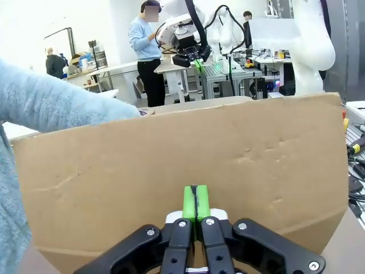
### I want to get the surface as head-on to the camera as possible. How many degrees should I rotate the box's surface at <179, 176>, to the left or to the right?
Turn it right by 3 degrees

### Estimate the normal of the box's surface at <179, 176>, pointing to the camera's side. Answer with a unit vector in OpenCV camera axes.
x=-0.04, y=-0.06, z=-1.00

